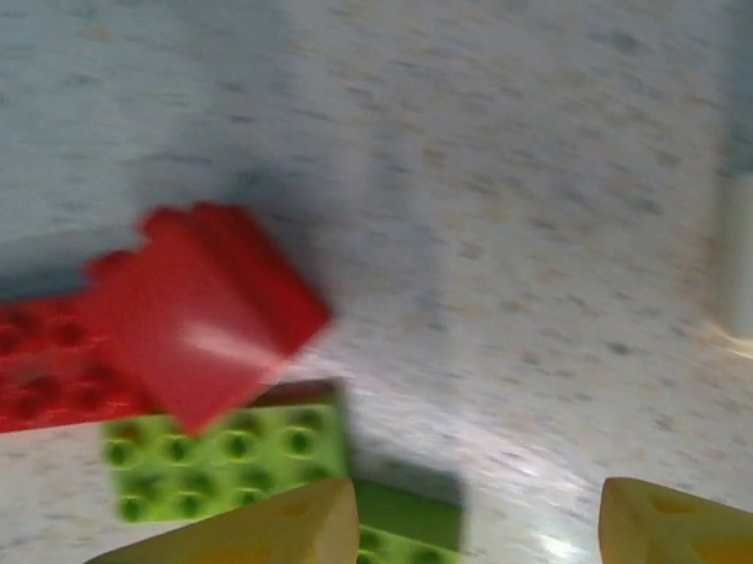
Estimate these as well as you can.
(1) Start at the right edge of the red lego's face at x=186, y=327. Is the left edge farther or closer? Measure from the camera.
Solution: Farther.
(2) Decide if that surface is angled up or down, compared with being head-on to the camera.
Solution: Down.
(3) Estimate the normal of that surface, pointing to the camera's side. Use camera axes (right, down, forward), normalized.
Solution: [-0.19, 0.19, -0.96]
